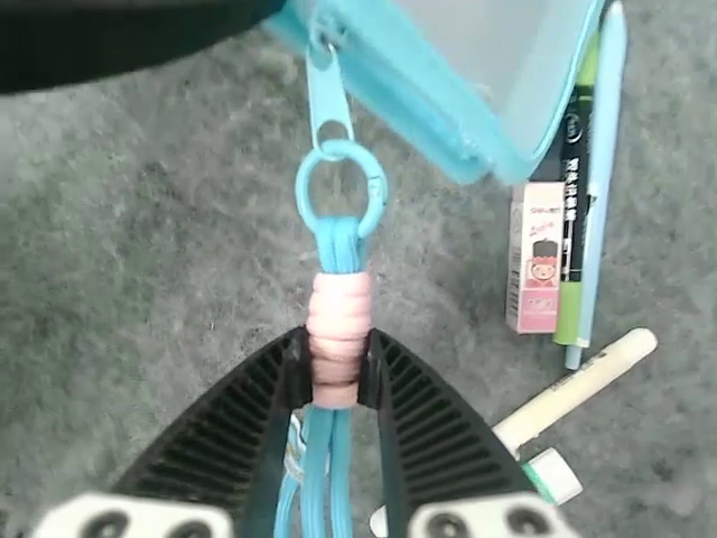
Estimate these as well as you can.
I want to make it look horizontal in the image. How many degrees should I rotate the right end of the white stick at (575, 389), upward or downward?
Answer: Turn it 35 degrees down.
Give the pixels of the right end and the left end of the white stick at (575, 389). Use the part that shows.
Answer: (653, 334) and (501, 442)
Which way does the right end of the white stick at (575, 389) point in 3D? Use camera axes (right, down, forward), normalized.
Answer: [0.82, -0.58, -0.01]
